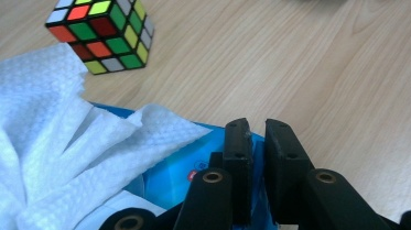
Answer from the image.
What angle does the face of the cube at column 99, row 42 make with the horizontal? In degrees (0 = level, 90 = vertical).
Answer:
89°
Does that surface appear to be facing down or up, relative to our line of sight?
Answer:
down
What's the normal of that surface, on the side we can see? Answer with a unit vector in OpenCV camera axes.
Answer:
(-0.03, 0.83, -0.55)
